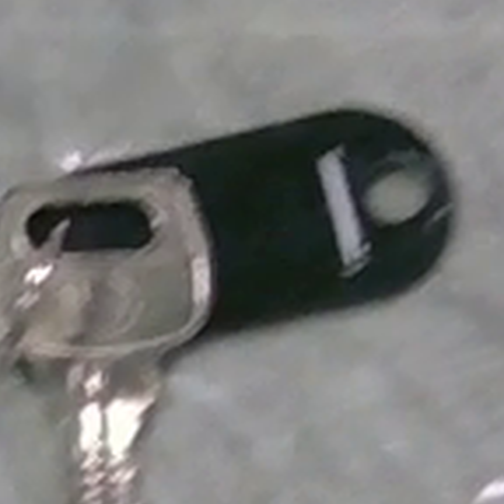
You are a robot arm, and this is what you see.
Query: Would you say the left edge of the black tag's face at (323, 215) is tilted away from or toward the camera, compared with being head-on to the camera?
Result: toward the camera
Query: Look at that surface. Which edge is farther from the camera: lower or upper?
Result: the upper edge
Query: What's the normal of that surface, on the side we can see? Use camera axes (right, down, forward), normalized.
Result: [0.14, -0.21, -0.97]
